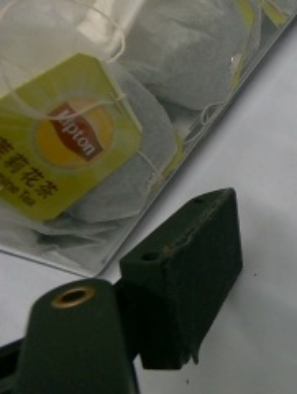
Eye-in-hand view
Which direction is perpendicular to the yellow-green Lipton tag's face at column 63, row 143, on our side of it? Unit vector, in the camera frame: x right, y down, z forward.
[0.66, 0.40, -0.64]
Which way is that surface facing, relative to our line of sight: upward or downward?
Down.
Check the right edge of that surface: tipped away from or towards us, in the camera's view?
Away.
